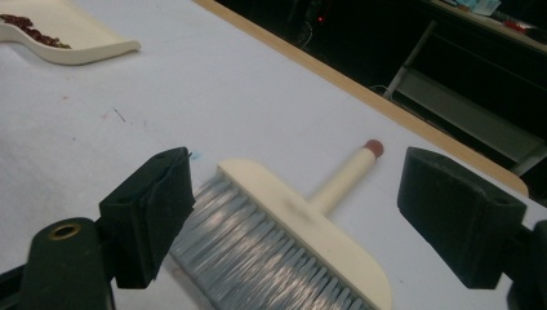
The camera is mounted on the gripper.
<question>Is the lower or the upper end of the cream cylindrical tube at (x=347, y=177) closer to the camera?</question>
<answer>lower</answer>
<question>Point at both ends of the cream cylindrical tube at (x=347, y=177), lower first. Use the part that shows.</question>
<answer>(x=315, y=211) and (x=379, y=142)</answer>
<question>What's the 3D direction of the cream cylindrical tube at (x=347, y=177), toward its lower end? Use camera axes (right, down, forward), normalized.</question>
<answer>(-0.63, 0.44, -0.63)</answer>
